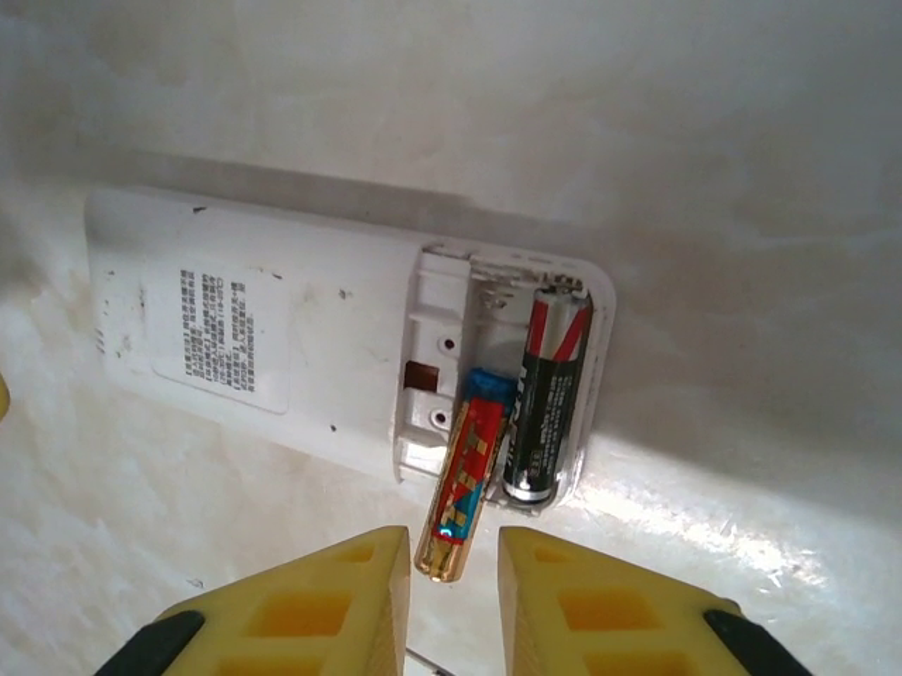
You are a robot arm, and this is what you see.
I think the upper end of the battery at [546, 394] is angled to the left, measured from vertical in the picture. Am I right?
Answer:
No.
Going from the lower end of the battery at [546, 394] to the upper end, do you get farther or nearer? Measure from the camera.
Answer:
Nearer.
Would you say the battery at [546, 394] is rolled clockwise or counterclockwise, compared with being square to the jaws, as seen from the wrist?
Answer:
Clockwise.
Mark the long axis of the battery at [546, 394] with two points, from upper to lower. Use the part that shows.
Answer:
[569, 288] and [522, 501]
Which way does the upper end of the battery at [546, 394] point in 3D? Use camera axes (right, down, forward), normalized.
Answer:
[0.15, -0.95, -0.29]
